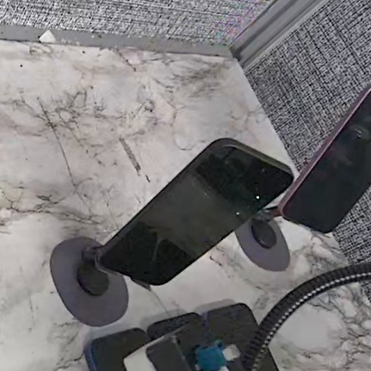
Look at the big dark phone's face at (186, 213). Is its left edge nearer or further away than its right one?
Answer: nearer
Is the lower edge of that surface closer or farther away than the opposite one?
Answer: farther away
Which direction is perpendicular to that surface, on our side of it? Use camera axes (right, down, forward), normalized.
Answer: [0.21, 0.71, -0.67]
